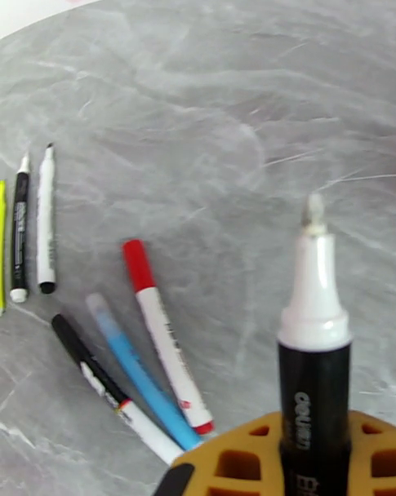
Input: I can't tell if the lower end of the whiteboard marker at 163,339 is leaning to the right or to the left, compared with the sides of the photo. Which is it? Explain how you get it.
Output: Ends: lower 208,433; upper 130,240
Result: to the right
